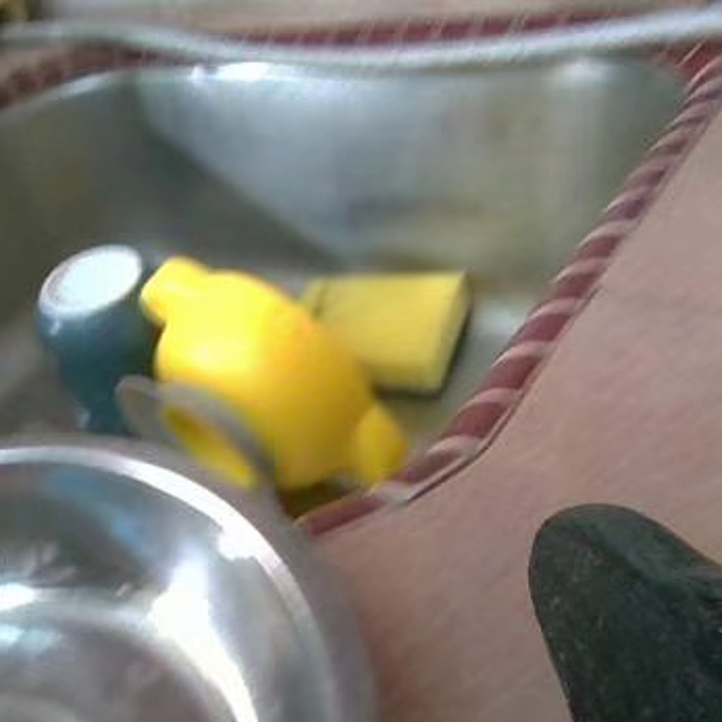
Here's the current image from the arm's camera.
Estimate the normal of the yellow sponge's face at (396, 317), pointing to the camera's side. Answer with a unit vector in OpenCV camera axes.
[-0.21, -0.70, -0.68]

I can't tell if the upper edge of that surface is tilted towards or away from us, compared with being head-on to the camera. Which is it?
away

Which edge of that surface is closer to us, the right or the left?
right

